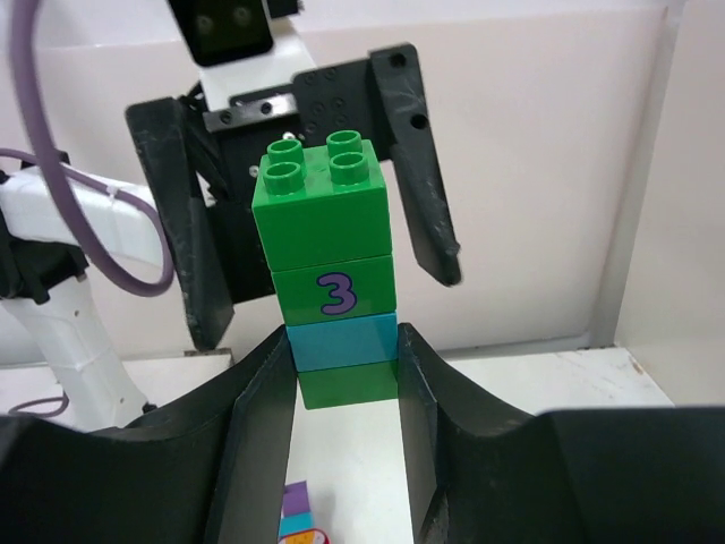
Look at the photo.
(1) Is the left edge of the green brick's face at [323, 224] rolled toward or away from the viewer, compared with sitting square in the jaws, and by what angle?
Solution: toward the viewer by 5°
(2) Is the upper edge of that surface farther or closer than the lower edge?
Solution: closer
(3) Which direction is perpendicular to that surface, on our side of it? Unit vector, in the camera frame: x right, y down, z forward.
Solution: (0.08, 0.60, -0.80)
